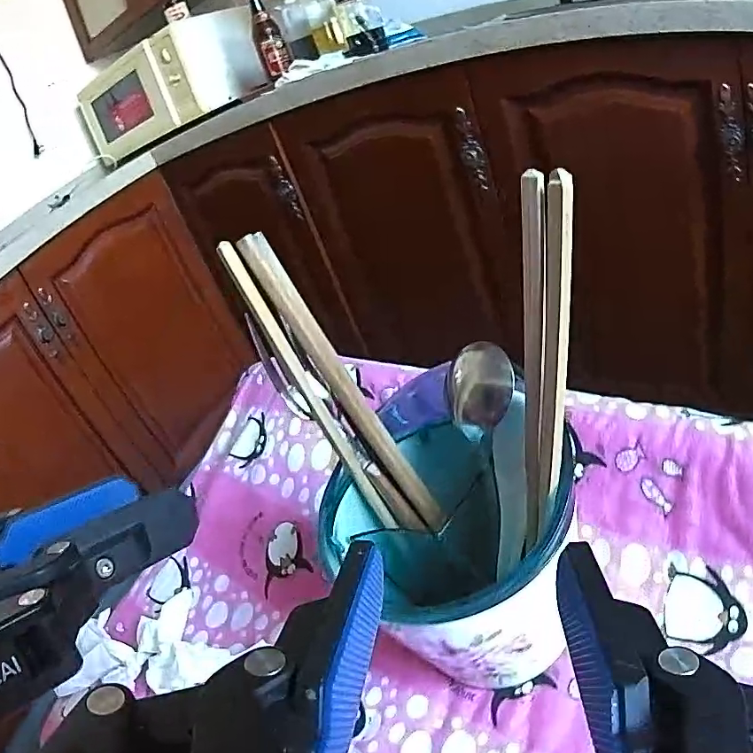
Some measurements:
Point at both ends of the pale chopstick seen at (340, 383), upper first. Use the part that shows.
(247, 235) and (438, 530)
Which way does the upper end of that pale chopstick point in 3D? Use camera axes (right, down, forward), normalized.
x=-0.51, y=-0.82, z=-0.25
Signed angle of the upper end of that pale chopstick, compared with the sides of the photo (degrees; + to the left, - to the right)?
33
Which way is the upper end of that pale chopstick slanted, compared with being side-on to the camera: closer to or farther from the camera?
Closer to the camera.
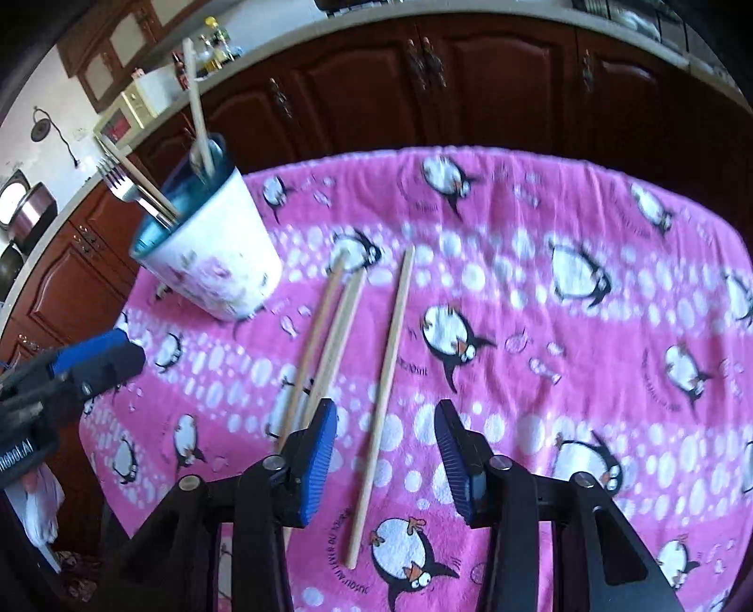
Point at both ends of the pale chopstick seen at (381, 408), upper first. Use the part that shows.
(410, 245) and (349, 569)
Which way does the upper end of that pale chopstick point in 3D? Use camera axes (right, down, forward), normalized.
x=0.18, y=-0.81, z=0.55
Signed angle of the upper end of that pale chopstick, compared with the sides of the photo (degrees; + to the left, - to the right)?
-11
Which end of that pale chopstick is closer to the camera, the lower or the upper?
The lower end.
